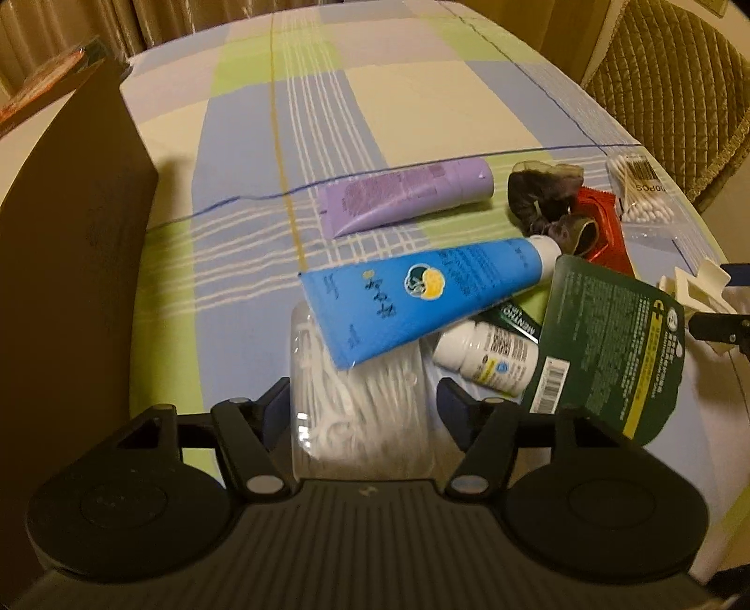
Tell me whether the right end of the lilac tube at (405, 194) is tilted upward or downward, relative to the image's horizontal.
up
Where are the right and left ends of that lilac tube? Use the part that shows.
(492, 176) and (318, 216)
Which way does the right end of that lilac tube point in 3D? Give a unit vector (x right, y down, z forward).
[0.97, -0.21, -0.12]
